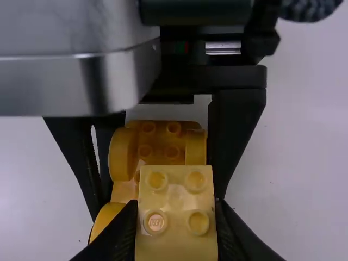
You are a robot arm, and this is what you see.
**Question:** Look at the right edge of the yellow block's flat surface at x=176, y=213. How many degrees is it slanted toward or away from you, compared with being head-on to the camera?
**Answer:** Toward me by 1 deg.

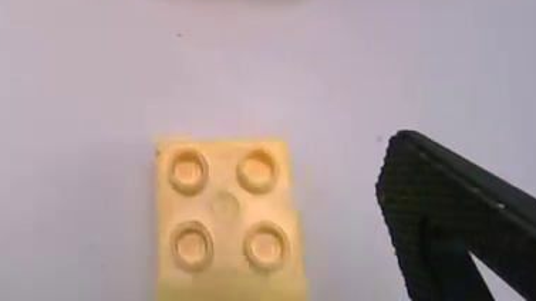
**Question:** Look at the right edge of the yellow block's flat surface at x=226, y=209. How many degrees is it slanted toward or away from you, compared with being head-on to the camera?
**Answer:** Away from me by 1 deg.

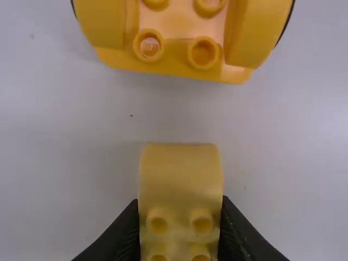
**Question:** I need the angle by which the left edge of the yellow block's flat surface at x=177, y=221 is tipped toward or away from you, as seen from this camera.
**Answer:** Toward me by 1 deg.

